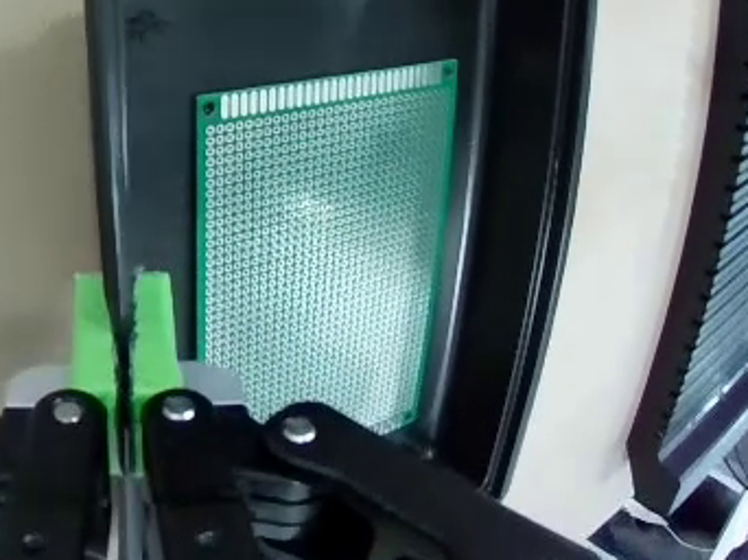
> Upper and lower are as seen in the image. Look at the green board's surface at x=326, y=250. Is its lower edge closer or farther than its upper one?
farther
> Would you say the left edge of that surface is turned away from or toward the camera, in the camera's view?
toward
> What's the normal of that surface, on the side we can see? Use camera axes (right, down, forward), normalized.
(0.61, 0.41, -0.67)
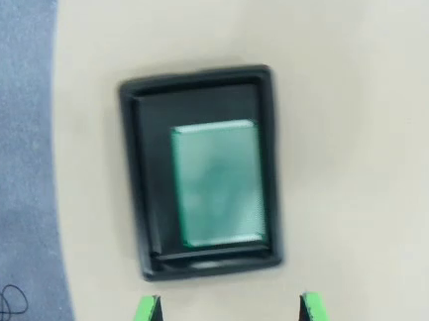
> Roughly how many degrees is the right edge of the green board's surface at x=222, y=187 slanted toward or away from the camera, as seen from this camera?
1° away
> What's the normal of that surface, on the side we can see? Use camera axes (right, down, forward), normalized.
(0.00, 0.11, -0.99)
